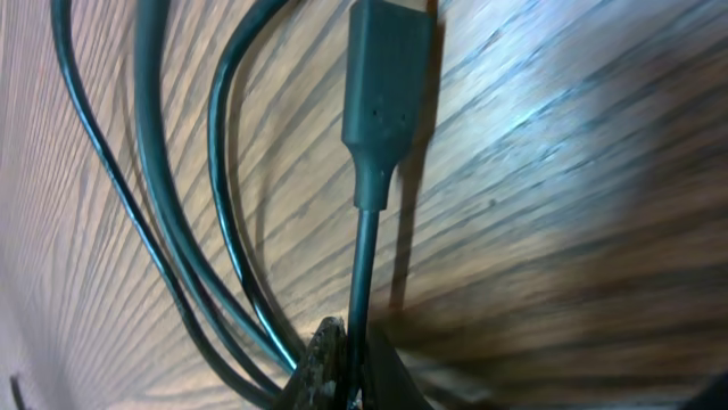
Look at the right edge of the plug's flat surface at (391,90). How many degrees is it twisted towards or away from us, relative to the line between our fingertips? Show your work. Normal (right, down, forward): x=0.35, y=0.28, z=-0.90
Line between the fingertips: x=1.00, y=0.01, z=0.00
Result: away from us by 20 deg
